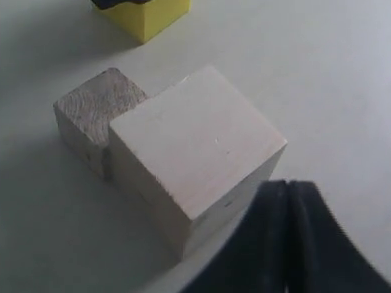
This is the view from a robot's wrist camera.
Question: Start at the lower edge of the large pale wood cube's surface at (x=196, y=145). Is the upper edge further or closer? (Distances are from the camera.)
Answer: further

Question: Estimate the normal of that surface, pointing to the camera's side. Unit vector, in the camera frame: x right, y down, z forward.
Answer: x=0.11, y=-0.48, z=-0.87

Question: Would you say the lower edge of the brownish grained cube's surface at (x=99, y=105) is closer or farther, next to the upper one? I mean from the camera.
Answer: closer

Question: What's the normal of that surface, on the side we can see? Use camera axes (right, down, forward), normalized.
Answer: x=0.05, y=-0.47, z=-0.88

